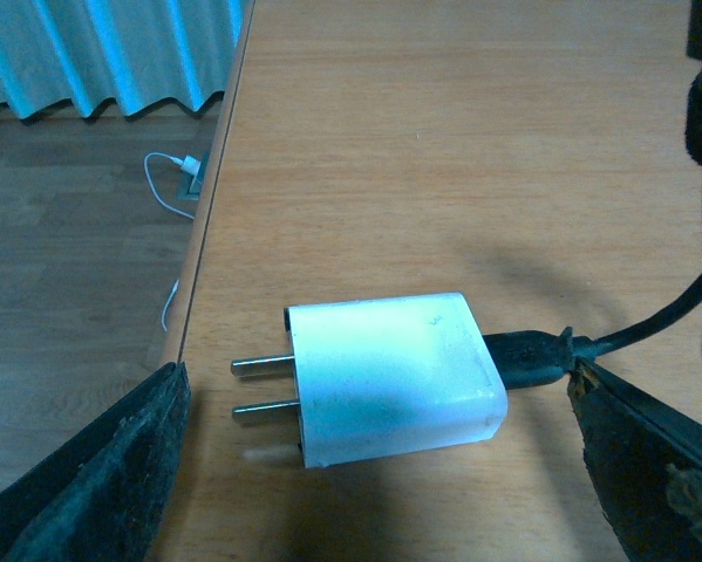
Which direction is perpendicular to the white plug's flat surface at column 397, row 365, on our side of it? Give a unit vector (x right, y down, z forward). [0.08, -0.67, -0.74]
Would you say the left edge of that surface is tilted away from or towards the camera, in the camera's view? Towards
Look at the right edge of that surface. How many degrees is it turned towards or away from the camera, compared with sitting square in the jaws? 1 degree away
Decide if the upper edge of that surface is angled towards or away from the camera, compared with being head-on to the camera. Away
